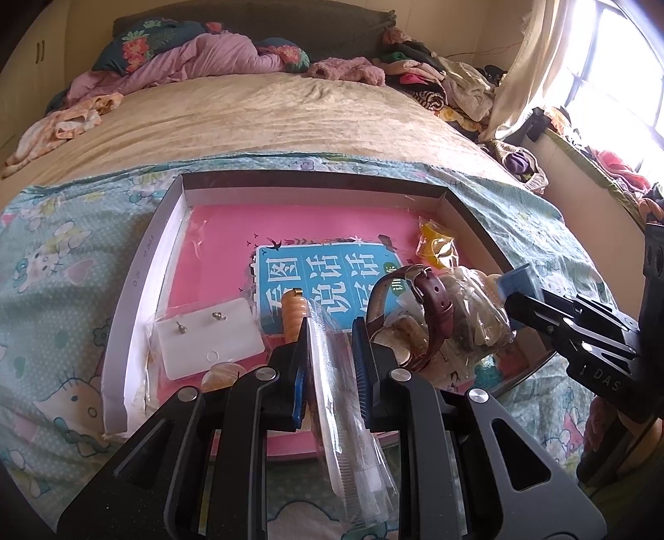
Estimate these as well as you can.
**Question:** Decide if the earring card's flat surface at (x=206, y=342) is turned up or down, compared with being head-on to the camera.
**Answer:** up

